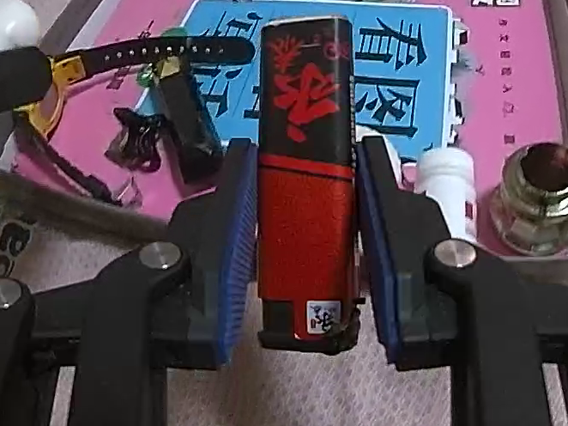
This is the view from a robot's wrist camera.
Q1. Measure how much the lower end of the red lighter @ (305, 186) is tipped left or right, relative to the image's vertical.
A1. 0°

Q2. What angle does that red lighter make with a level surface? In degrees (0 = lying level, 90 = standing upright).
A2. 21°

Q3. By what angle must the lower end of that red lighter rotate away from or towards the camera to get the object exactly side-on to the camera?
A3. Turn it 7° away from the camera

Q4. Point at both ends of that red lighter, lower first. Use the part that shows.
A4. (306, 353) and (304, 16)

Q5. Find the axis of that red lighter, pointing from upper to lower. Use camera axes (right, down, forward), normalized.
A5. [0.00, 1.00, -0.05]

